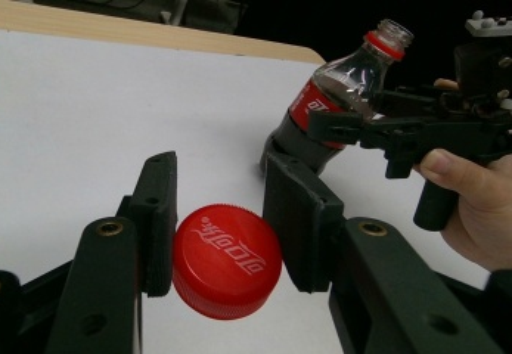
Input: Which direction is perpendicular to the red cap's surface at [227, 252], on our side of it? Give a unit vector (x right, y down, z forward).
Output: [0.23, -0.60, -0.77]
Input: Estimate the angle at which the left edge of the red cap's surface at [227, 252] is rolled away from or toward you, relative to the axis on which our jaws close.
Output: 5 deg toward me
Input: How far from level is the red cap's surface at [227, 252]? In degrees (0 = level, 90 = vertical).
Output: 17 deg
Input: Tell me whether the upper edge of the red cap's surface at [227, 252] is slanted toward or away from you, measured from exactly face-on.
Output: away from me
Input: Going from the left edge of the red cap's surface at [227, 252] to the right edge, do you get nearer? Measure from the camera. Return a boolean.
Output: false
